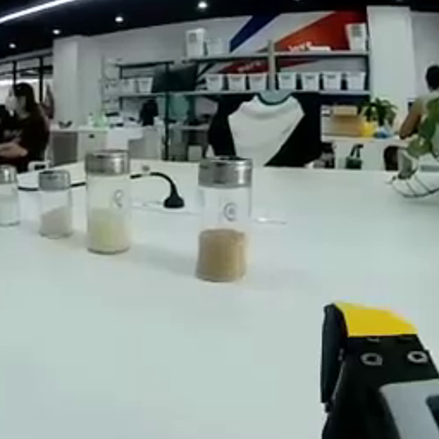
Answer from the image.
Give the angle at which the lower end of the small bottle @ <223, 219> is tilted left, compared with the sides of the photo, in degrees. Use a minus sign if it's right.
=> 4
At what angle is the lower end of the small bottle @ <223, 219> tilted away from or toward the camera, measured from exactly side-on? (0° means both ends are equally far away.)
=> 16° away from the camera.
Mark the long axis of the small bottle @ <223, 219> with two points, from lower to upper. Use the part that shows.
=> <218, 281> and <227, 157>
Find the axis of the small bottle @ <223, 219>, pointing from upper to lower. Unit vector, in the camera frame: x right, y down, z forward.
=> (-0.06, 0.96, 0.26)
